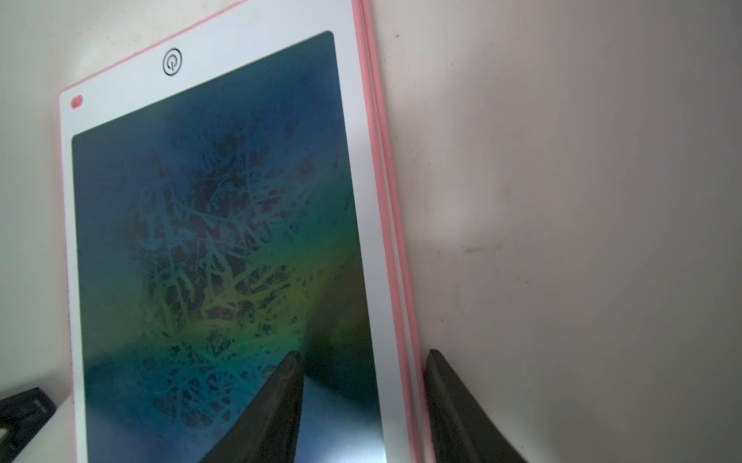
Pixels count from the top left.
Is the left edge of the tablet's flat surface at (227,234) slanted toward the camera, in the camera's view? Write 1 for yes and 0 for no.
0

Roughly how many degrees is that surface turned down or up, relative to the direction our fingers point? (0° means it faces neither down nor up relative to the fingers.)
up by 27°

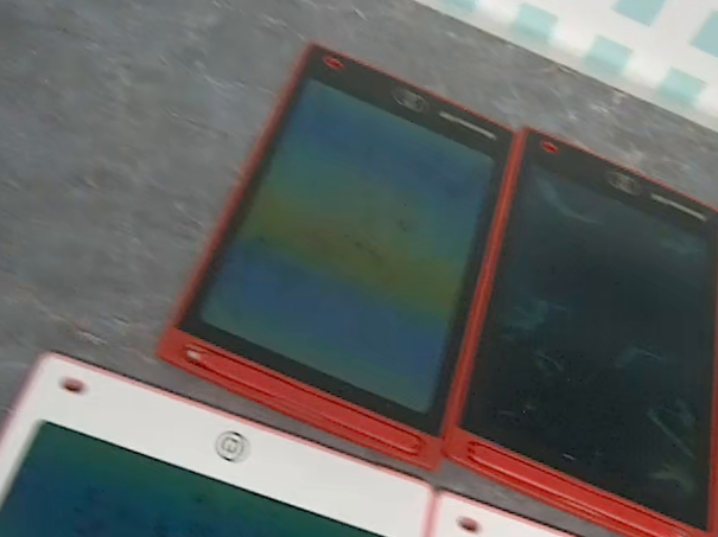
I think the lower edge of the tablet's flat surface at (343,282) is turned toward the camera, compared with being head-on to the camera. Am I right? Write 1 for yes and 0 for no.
1

